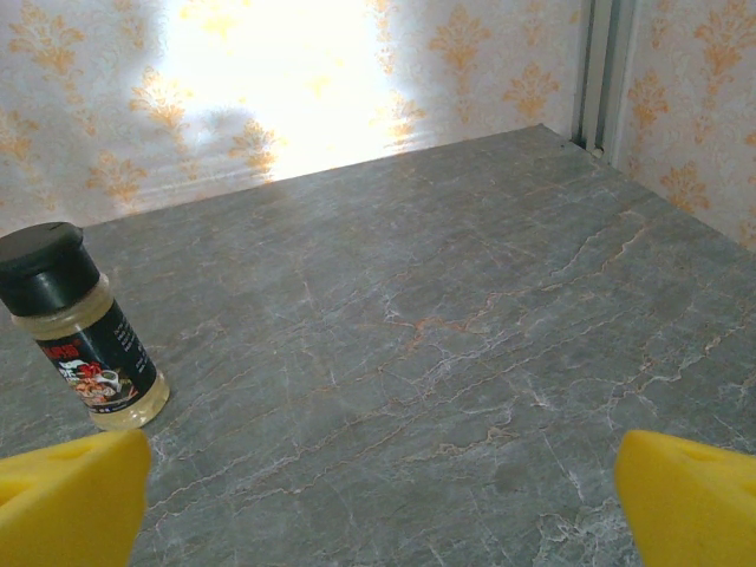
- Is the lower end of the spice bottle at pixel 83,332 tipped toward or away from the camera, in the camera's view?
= Away from the camera.
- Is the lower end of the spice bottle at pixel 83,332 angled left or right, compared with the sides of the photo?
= Right.
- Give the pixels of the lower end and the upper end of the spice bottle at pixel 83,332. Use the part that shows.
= 146,423 and 14,232
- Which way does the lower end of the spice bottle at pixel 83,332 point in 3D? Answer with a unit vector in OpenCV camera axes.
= [0.15, 0.81, 0.57]
